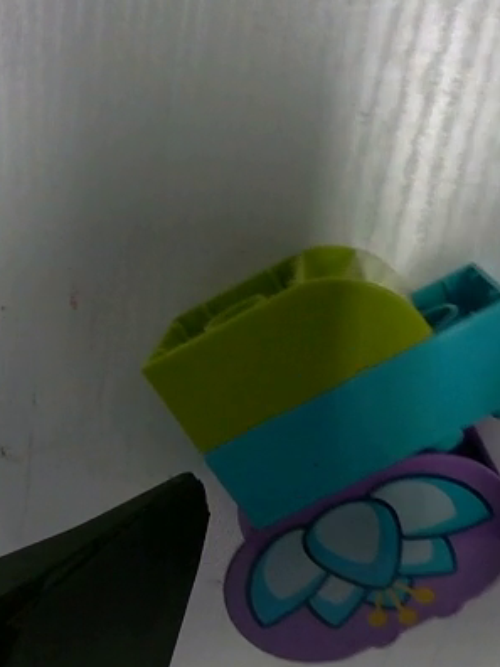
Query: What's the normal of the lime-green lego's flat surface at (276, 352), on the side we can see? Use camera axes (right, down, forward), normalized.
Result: (-0.08, 0.24, -0.97)
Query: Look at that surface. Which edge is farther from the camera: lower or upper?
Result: Lower
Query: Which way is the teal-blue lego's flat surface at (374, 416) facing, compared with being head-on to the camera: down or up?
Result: Down
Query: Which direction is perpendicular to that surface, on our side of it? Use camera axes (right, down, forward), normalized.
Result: (-0.06, 0.28, -0.96)
